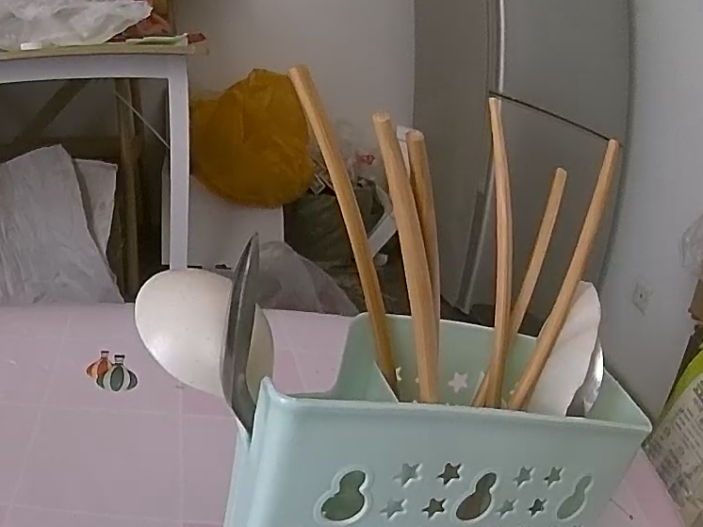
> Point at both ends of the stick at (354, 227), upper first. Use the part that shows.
(296, 66) and (391, 396)
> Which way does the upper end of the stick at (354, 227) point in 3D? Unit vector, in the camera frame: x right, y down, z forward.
x=-0.22, y=-0.94, z=-0.24
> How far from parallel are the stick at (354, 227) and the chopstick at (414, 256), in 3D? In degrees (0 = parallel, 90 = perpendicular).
22°.
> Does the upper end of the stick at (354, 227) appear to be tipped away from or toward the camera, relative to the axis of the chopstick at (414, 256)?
Away from the camera.
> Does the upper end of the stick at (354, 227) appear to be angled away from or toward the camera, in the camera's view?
Toward the camera.
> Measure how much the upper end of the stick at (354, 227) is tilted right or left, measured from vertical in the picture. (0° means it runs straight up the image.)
16° left.
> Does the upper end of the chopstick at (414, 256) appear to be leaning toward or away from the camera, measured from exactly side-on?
Toward the camera.
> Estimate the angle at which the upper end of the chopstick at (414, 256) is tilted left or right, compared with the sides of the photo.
10° left.
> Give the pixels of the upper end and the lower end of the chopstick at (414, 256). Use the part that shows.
(381, 113) and (430, 403)
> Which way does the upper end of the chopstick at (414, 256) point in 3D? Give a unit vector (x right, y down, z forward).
x=-0.18, y=-0.79, z=-0.58
